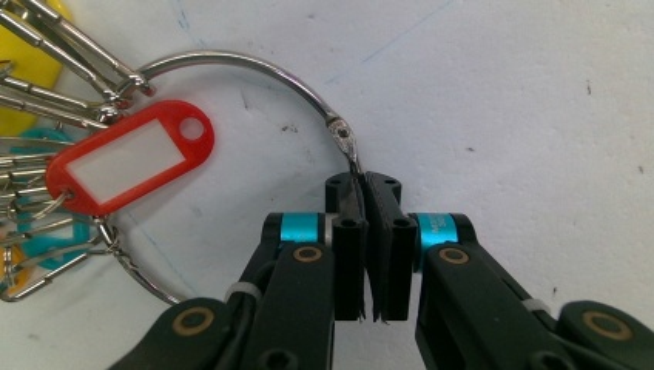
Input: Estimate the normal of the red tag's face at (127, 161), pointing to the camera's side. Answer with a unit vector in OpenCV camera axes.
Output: x=0.32, y=0.30, z=-0.90
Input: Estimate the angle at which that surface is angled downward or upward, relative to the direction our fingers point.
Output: Downward by 1 degree
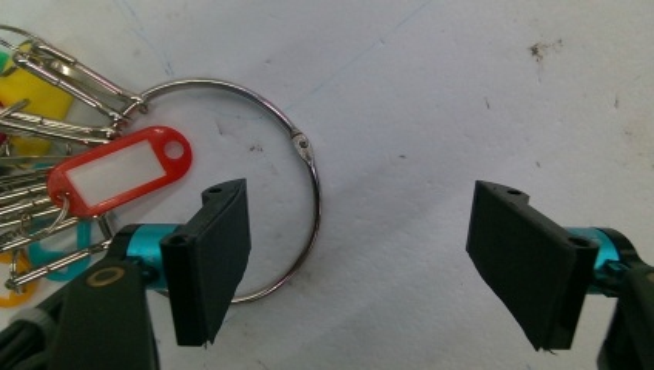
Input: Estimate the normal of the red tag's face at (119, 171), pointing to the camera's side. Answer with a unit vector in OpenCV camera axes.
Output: x=0.36, y=0.18, z=-0.91
